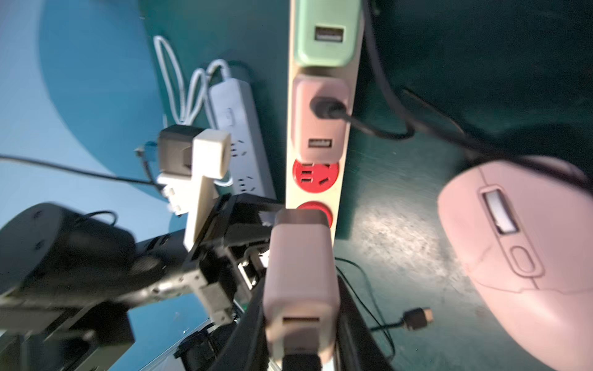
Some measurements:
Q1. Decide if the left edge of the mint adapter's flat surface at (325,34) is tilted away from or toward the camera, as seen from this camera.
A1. toward the camera

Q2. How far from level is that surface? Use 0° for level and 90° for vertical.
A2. 50 degrees

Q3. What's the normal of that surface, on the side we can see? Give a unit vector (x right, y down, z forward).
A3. x=0.10, y=0.42, z=-0.90

